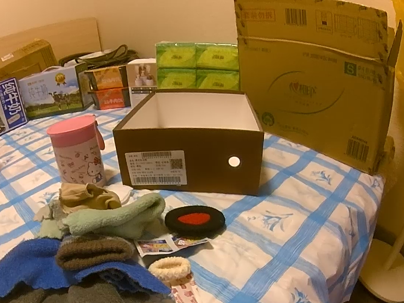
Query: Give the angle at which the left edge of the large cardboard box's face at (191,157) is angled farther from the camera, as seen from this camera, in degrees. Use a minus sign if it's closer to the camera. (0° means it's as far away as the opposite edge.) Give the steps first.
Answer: Normal (right, down, forward): (-0.05, 0.39, -0.92)
Result: 5
